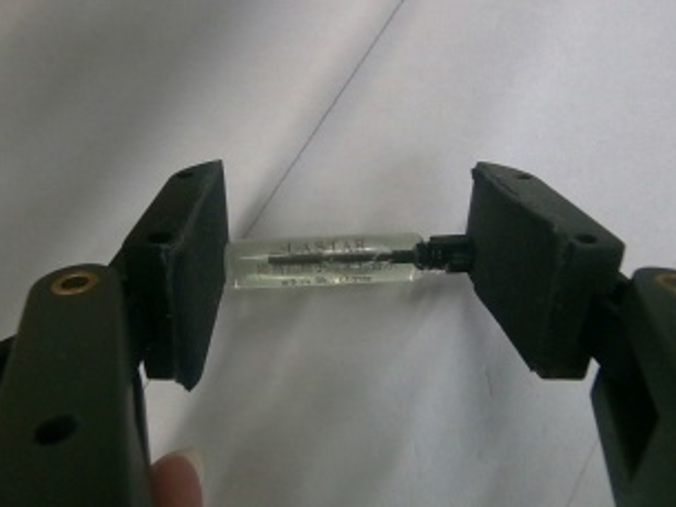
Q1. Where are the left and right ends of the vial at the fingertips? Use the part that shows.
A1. (226, 266) and (422, 257)

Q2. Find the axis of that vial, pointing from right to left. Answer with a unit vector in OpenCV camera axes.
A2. x=-1.00, y=0.05, z=0.00

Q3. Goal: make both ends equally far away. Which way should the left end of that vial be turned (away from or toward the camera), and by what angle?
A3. Turn it toward the camera by 2 degrees

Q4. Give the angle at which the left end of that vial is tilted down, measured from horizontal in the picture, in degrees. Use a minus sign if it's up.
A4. 3

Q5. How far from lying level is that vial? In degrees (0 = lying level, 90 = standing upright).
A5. 4 degrees

